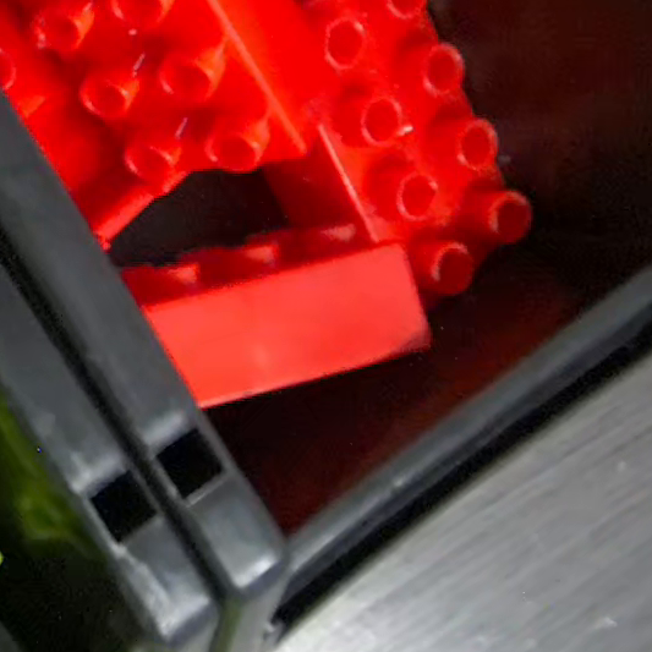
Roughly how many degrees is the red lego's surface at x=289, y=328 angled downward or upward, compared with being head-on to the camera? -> 2 deg down
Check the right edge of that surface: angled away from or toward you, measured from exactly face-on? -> Away
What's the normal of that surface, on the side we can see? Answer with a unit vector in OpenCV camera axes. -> (0.61, 0.03, -0.79)
